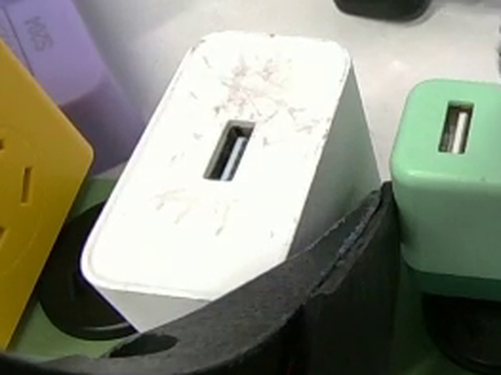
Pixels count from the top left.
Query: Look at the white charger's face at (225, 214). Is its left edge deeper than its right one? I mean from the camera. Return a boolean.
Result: True
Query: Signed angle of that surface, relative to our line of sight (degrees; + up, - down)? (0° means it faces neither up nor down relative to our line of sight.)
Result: 32
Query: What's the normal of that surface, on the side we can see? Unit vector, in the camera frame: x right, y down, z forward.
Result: [-0.25, -0.54, -0.80]
